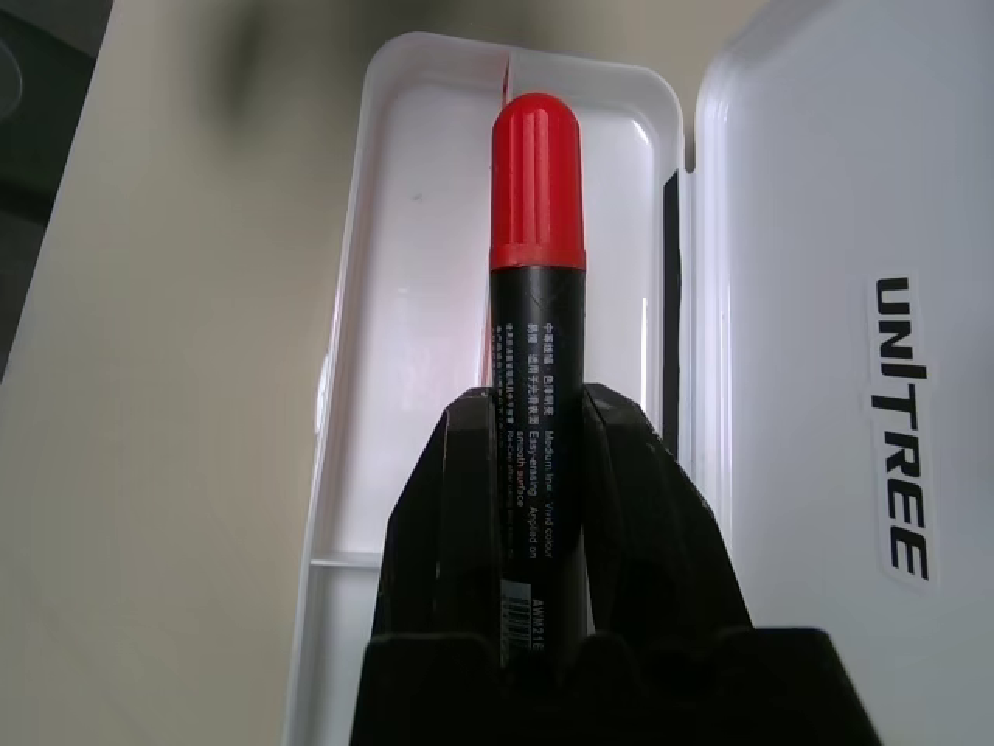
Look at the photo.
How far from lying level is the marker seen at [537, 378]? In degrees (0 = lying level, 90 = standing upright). 4°
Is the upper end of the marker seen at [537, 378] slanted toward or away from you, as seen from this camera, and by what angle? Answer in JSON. {"direction": "away", "degrees": 8}
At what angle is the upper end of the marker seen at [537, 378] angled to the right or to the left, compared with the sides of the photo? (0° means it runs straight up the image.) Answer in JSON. {"direction": "none", "degrees": 0}
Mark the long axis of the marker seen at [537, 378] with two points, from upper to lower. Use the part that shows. [535, 94] and [538, 665]
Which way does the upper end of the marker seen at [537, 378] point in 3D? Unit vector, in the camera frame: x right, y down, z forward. x=0.00, y=-0.99, z=0.12
